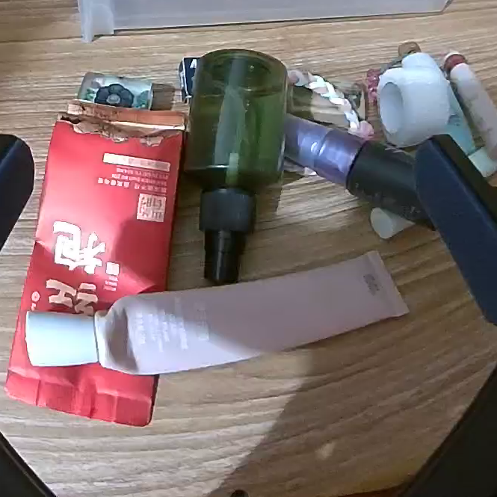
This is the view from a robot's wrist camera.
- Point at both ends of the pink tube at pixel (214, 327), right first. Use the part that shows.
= (398, 277) and (25, 343)
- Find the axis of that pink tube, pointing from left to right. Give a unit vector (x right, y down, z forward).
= x=0.92, y=-0.16, z=0.35
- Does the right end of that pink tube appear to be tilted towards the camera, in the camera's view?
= no
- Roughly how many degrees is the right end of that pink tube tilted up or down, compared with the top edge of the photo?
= up by 10°
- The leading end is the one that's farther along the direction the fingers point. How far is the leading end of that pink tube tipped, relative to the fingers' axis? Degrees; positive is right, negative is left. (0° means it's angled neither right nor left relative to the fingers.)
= 72
